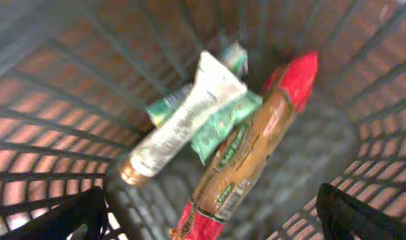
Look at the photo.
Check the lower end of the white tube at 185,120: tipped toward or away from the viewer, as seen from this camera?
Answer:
Away.
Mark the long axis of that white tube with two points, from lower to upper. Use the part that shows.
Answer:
139,173 and 229,70
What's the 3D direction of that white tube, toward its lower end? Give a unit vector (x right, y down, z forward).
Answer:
(-0.65, 0.74, 0.17)
